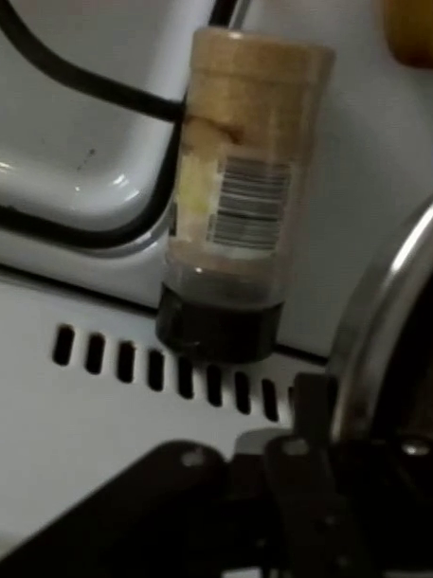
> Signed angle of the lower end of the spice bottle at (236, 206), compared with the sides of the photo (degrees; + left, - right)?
7
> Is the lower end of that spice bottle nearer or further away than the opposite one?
Further away
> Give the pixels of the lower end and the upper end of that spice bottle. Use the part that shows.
(217, 362) and (258, 34)
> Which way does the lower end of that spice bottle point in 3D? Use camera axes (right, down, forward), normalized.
x=-0.11, y=0.95, z=0.29
